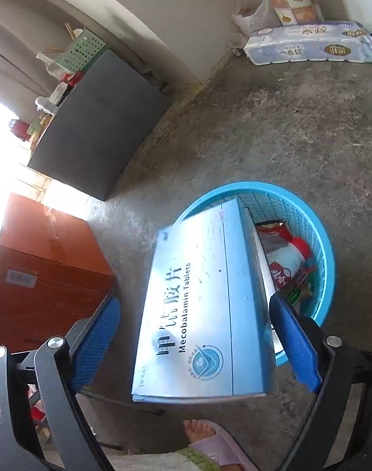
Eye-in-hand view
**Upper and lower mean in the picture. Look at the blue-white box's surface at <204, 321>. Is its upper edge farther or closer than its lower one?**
farther

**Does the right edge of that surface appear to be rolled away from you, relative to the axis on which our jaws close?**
no

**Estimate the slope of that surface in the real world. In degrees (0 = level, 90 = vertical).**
23 degrees

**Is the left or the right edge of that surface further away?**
left

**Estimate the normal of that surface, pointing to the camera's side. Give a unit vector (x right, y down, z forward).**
[-0.43, -0.63, -0.64]

